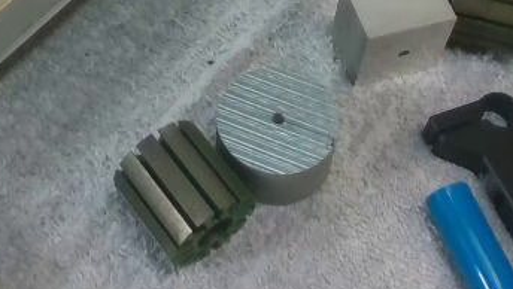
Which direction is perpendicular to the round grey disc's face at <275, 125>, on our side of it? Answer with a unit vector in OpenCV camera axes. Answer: [0.09, -0.46, -0.88]
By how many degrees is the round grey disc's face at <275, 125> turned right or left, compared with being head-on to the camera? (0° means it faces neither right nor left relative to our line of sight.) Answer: right by 7 deg
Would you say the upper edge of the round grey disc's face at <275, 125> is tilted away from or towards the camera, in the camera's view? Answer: away
